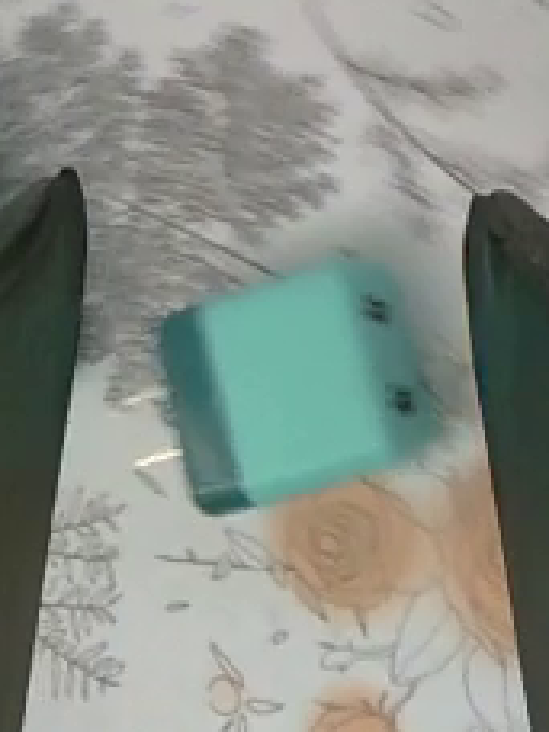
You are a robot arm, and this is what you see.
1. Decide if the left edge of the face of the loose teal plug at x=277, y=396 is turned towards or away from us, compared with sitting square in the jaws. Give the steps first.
Normal (right, down, forward): (-0.41, 0.03, -0.91)
Line between the fingertips: (1.00, 0.01, -0.01)
Result: Away.
